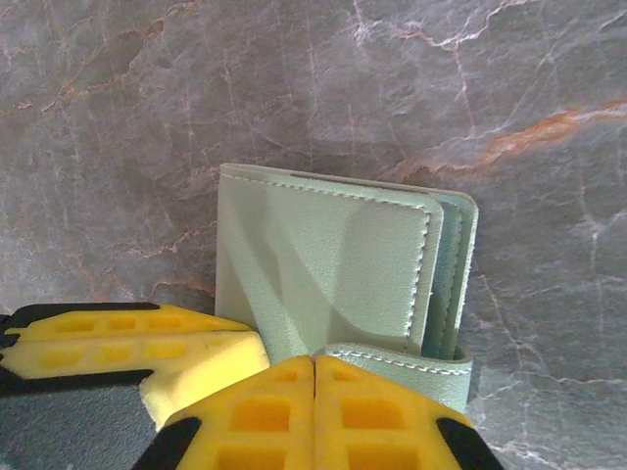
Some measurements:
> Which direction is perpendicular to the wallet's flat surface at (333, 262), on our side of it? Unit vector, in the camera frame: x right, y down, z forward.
[-0.52, 0.11, -0.85]
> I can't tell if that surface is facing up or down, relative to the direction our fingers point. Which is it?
Up.
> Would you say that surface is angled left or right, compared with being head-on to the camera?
Left.
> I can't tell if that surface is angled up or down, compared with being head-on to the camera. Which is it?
Down.
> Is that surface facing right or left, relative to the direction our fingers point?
Left.
